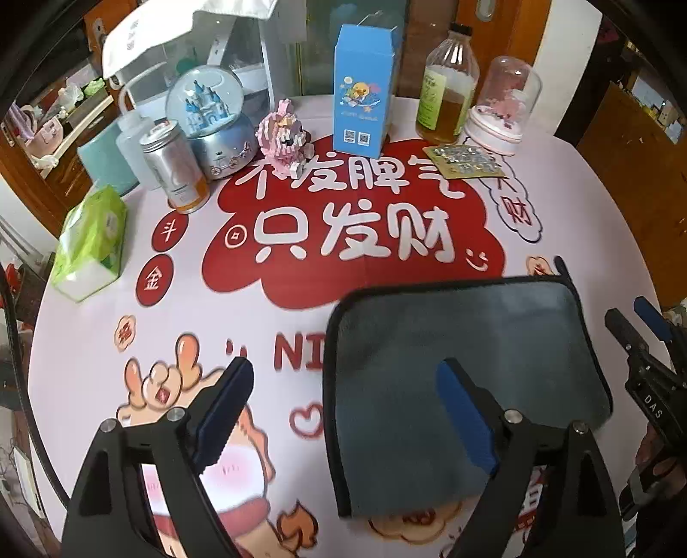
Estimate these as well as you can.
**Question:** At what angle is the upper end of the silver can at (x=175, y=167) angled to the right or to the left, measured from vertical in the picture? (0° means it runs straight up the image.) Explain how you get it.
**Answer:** Ends: upper (x=156, y=124); lower (x=197, y=209)
Result: 26° left

